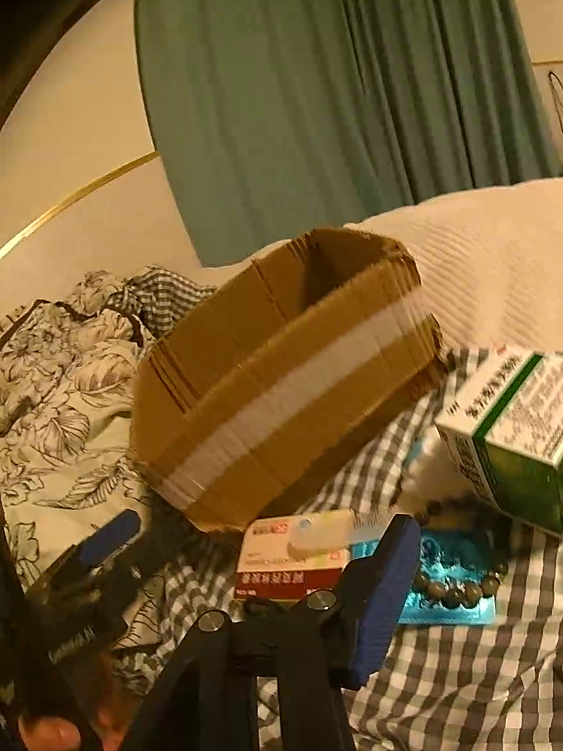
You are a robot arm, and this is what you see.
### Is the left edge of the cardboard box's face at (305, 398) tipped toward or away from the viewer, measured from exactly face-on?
Toward the viewer

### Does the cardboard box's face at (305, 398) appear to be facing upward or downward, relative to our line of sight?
Downward

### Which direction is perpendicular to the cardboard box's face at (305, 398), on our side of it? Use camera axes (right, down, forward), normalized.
x=0.31, y=0.32, z=-0.89

